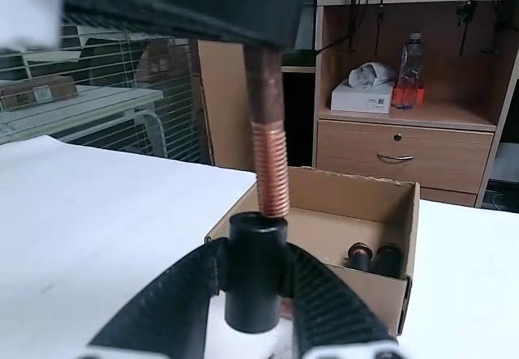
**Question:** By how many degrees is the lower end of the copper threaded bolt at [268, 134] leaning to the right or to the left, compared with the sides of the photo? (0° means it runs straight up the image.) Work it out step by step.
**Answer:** Ends: lower [274, 217]; upper [262, 45]
Result: 4 degrees to the right

